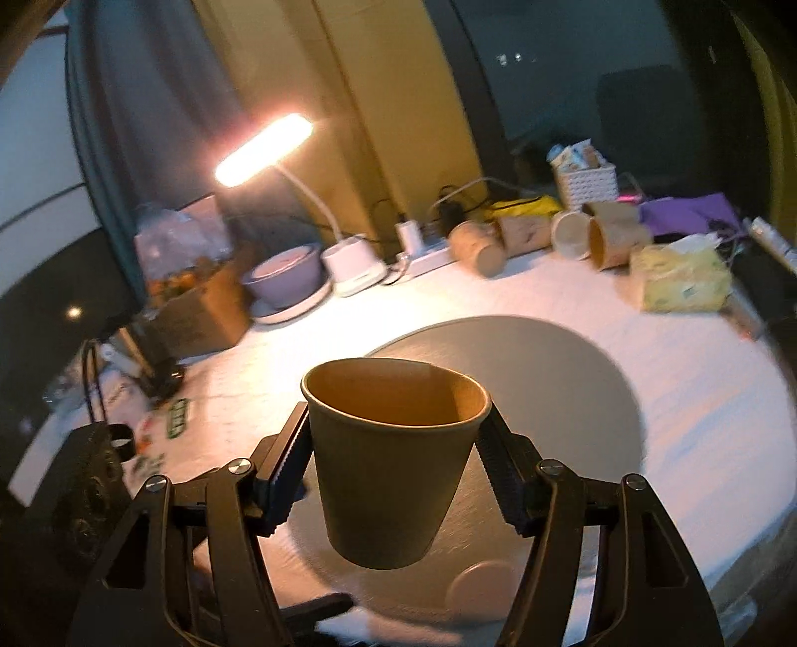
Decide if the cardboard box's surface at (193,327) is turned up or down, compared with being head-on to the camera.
Down
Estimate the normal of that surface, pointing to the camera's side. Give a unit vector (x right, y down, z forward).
(0.04, 0.58, -0.81)
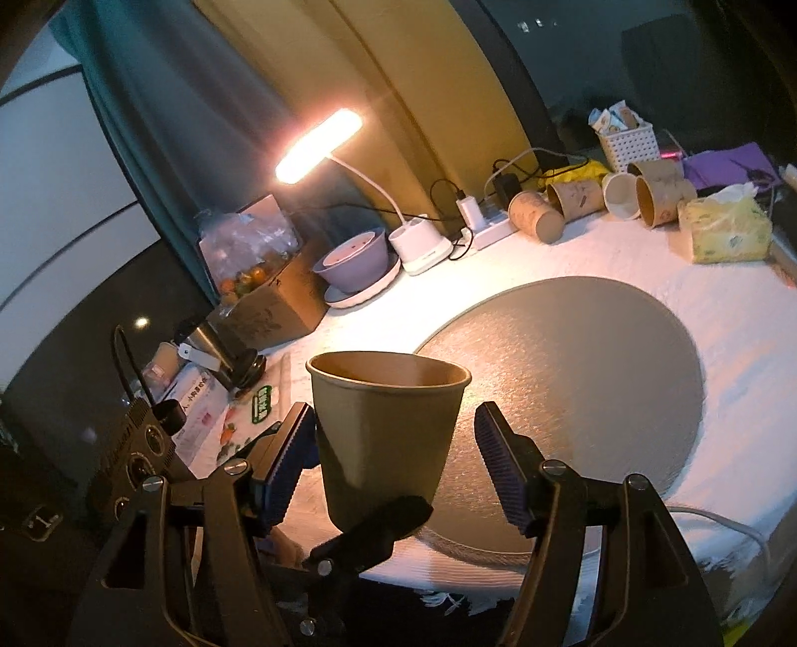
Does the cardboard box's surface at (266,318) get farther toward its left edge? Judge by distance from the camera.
Yes
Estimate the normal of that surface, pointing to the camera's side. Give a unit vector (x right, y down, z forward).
(-0.09, 0.62, -0.78)
